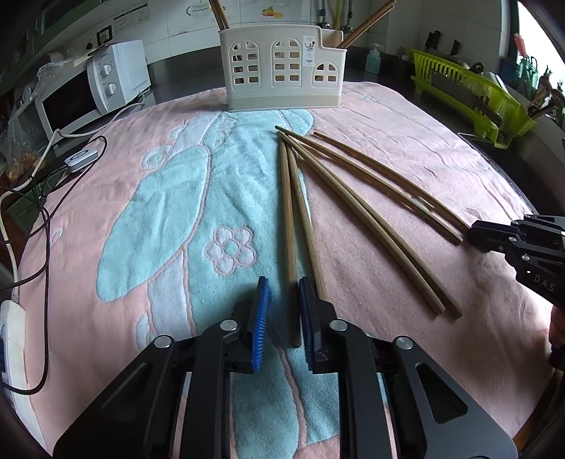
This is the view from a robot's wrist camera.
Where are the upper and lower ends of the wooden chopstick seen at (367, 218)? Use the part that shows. (281, 133) and (441, 313)
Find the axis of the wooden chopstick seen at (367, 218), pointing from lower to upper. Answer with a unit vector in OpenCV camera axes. [-0.45, -0.71, 0.55]
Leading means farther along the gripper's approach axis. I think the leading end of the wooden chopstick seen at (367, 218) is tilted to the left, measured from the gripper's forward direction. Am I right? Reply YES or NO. YES
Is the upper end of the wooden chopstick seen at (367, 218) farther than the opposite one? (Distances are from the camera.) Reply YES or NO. YES
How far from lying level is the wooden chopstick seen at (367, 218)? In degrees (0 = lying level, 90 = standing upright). 1°
